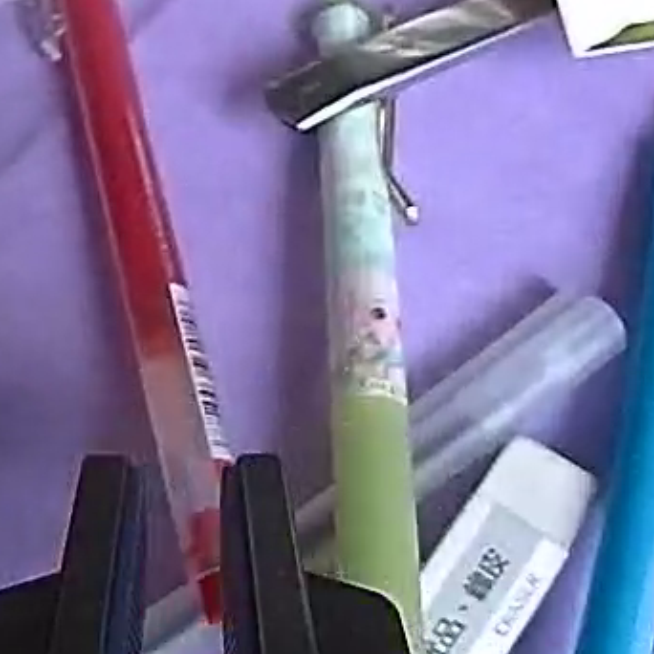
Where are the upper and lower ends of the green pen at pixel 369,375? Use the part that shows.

351,105 and 381,645

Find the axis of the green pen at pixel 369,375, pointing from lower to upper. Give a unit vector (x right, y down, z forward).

(-0.04, -0.86, 0.50)

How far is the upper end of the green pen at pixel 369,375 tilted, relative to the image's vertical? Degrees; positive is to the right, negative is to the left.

-3

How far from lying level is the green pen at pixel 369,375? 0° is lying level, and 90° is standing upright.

6°

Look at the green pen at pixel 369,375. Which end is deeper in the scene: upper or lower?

the upper end

